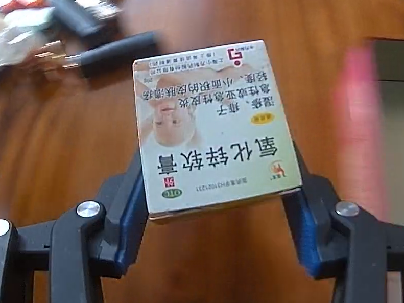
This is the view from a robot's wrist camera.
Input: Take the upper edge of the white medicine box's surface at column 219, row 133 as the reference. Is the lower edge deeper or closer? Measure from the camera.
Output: closer
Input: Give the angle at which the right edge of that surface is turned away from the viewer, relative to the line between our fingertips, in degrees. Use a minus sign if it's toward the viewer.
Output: 0
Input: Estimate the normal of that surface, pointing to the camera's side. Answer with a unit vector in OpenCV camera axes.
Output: x=-0.04, y=-0.22, z=-0.97
